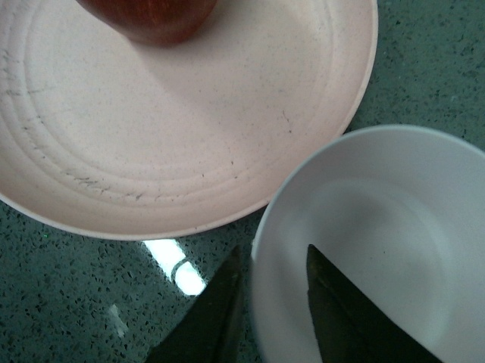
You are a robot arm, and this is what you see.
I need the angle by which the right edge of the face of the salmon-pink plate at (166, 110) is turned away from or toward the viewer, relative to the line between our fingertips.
1 deg toward
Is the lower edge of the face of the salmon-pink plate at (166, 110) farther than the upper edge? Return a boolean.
False
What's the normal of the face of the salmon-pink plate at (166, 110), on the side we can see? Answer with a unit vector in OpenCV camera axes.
[-0.01, -0.23, -0.97]
